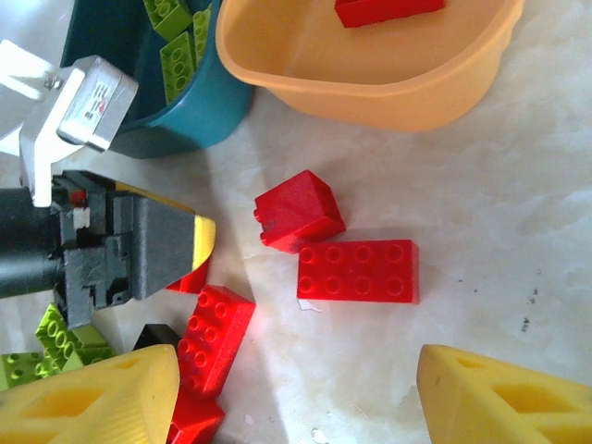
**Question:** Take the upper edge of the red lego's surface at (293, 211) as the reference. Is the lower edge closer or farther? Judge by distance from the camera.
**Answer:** closer

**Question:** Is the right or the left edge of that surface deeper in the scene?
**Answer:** left

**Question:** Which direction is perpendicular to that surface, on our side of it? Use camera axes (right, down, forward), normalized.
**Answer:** [-0.46, -0.24, -0.85]

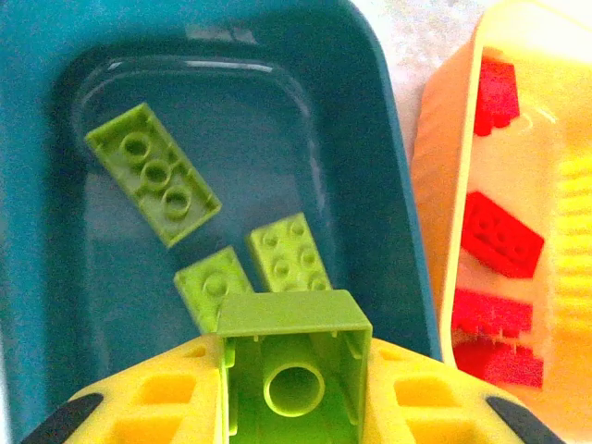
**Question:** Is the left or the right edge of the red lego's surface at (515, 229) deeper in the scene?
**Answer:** right

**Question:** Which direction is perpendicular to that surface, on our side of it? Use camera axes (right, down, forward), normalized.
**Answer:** [0.27, -0.09, -0.96]

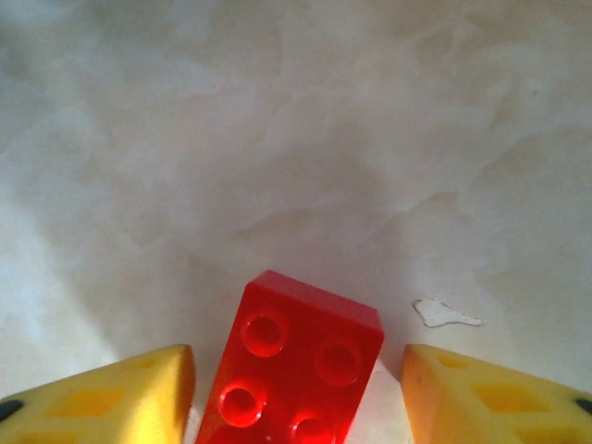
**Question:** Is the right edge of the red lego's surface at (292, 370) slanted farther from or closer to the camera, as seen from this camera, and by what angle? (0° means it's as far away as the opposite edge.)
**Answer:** 5° closer

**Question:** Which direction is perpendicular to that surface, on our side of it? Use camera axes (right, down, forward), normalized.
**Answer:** [-0.07, 0.02, -1.00]

